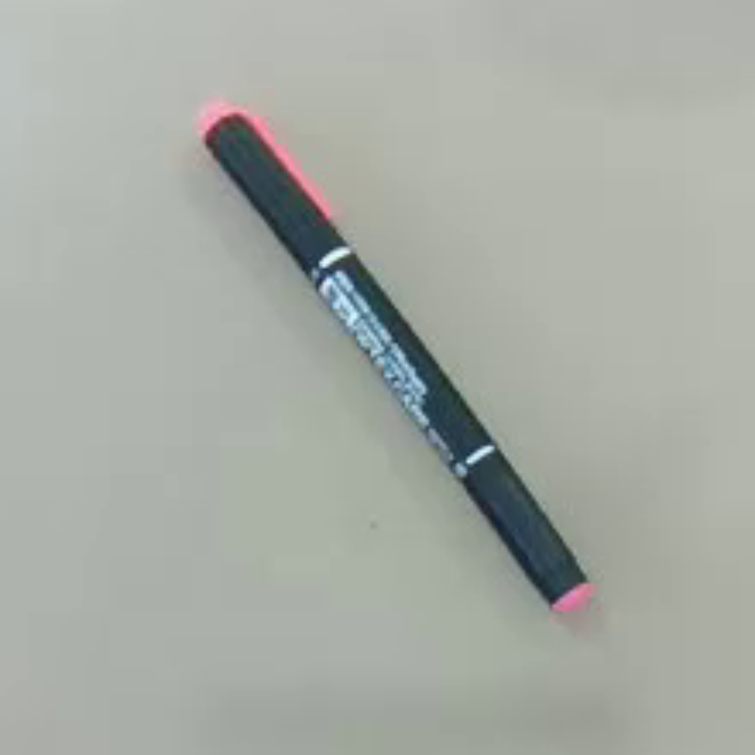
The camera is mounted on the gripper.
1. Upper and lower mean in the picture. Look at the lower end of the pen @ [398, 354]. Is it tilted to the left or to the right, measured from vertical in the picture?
to the right
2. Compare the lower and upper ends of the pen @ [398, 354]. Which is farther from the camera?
the upper end
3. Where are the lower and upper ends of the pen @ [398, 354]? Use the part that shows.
[577, 608] and [208, 107]
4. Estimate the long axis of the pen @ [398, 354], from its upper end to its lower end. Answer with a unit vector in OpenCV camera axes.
[0.56, 0.77, -0.30]
